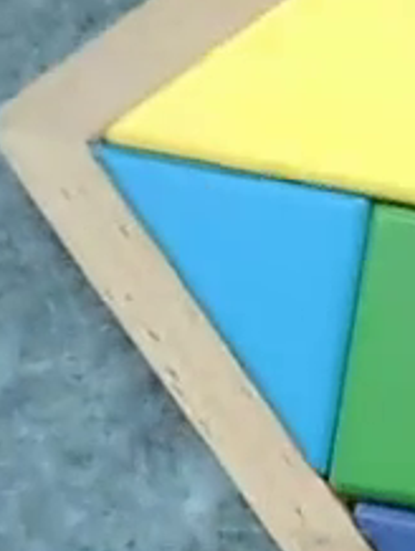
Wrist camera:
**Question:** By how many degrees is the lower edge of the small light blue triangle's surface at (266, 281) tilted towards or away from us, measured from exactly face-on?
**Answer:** Towards us by 9°.

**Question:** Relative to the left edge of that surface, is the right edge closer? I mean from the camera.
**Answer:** Yes.

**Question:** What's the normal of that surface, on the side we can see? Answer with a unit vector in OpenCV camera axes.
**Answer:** x=-0.42, y=-0.14, z=-0.90

